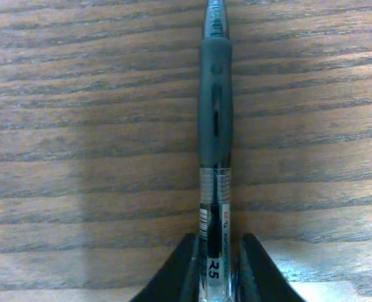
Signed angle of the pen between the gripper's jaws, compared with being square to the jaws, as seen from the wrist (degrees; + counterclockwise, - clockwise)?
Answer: 1
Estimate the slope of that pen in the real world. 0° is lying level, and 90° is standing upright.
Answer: 3 deg
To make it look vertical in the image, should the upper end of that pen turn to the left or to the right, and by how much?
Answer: 0 deg
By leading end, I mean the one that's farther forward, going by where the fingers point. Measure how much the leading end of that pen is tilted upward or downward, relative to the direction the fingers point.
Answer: 62 deg upward
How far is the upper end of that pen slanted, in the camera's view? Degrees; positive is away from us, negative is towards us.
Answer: 2
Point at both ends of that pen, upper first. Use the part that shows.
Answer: (x=213, y=0) and (x=215, y=301)
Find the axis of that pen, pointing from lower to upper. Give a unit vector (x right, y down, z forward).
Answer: x=-0.01, y=-1.00, z=0.03
